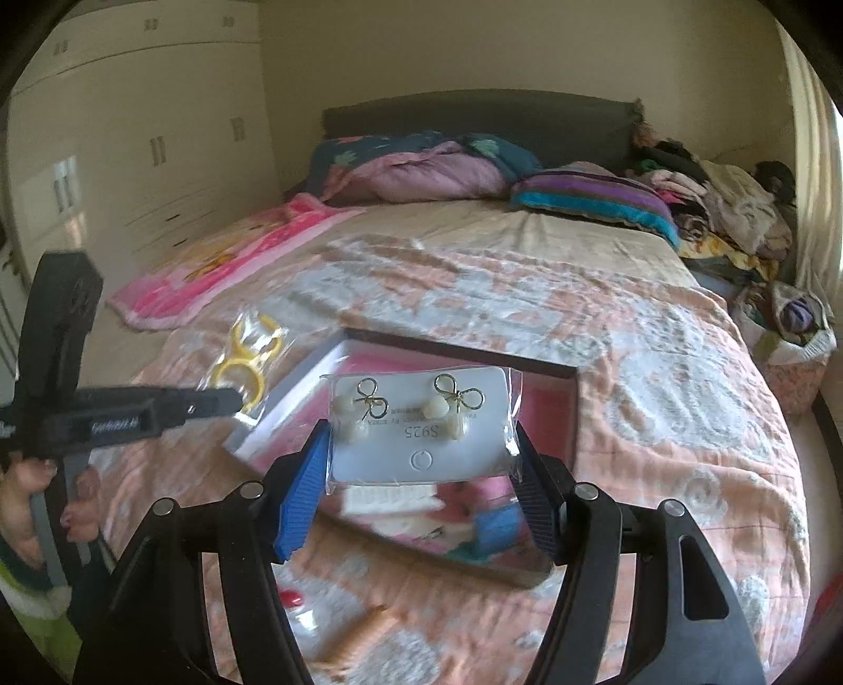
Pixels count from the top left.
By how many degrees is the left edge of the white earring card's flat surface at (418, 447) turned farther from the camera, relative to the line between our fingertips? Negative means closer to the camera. 6
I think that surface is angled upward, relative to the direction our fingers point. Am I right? Yes.
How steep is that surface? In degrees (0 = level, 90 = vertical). 35°.
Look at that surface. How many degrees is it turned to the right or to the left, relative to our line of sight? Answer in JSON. {"direction": "left", "degrees": 5}
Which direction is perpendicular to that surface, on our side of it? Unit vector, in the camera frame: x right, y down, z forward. [-0.09, -0.33, -0.94]
